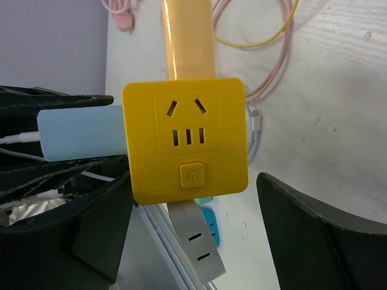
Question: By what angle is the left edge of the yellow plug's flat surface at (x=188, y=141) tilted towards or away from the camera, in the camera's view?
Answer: Towards by 6 degrees

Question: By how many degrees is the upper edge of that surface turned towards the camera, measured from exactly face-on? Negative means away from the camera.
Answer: 8

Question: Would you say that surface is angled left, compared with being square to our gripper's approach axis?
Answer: Nope

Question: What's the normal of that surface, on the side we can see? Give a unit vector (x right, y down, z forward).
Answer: (0.12, 0.15, -0.98)

